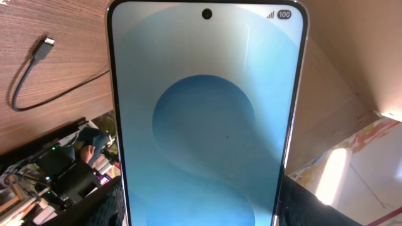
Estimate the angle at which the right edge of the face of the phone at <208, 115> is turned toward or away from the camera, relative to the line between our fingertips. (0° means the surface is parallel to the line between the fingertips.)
toward by 1°

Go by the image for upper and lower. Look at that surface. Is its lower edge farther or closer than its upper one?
farther

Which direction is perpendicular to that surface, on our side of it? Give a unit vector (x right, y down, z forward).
(-0.03, 0.30, -0.95)

